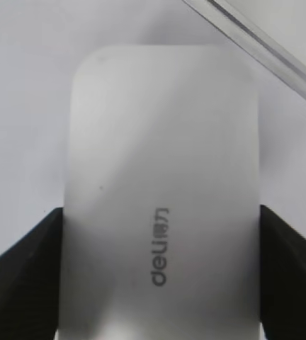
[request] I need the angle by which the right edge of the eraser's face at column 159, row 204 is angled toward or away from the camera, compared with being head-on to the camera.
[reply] Toward the camera by 1°
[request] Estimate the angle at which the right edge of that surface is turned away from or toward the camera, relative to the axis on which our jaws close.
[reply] Toward the camera by 2°
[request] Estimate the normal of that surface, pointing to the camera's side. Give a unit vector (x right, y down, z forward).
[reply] x=-0.03, y=-0.09, z=-1.00
